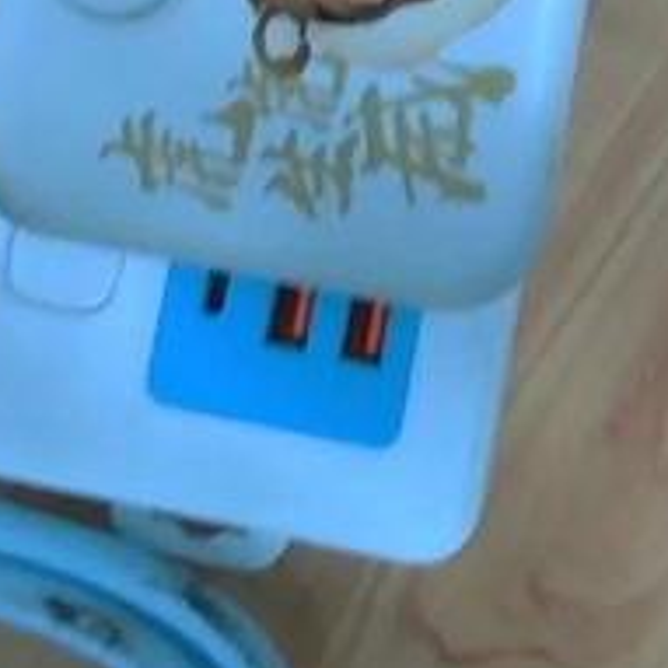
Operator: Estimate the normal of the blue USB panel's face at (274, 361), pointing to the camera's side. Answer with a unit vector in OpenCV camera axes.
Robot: x=-0.12, y=0.06, z=-0.99
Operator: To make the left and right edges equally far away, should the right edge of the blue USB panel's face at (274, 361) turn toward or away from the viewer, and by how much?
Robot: turn it 9° away from the viewer
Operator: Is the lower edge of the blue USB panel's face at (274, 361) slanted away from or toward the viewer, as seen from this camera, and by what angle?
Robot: 4° away from the viewer
